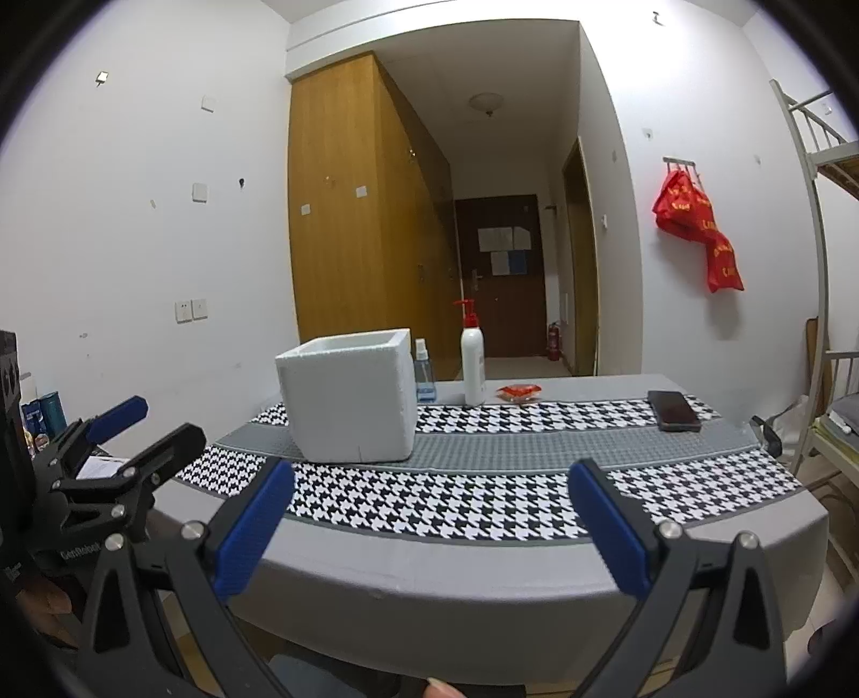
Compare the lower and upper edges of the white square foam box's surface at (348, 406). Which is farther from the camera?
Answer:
the lower edge
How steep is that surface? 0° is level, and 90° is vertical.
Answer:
90°
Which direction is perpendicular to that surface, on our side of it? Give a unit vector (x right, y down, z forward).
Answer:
x=-0.05, y=0.18, z=-0.98
